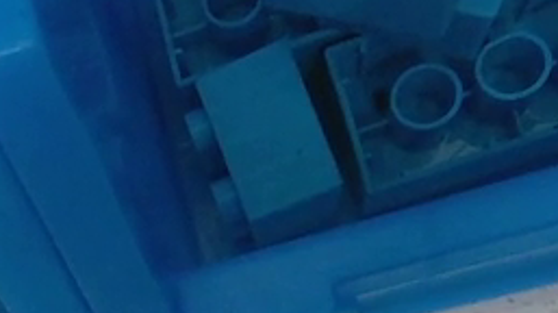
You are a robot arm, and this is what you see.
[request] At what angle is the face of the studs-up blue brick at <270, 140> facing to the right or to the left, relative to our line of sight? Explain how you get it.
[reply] Normal (right, down, forward): (-0.07, -0.25, -0.97)
Result: 5 deg left
